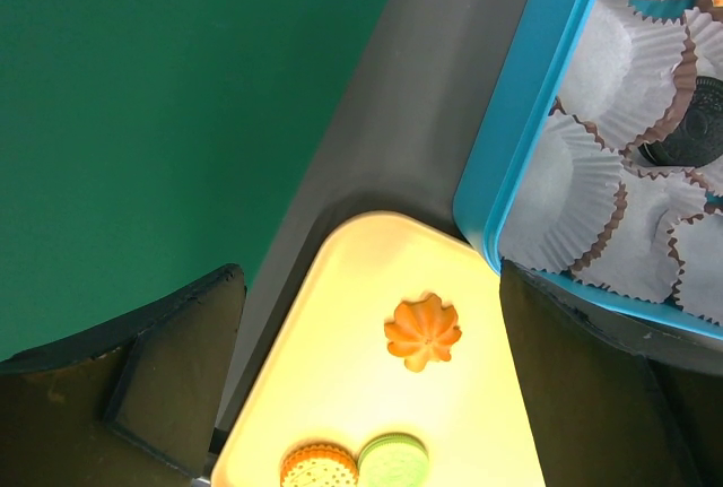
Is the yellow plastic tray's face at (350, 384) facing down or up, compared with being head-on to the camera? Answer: Down.
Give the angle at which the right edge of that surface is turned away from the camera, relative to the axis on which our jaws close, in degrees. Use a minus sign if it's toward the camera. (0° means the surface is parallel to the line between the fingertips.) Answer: 5
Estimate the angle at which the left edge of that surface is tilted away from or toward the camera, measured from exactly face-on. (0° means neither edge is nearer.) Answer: Toward the camera by 3°.
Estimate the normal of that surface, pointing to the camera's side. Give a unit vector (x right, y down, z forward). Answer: (0.06, 0.35, -0.94)
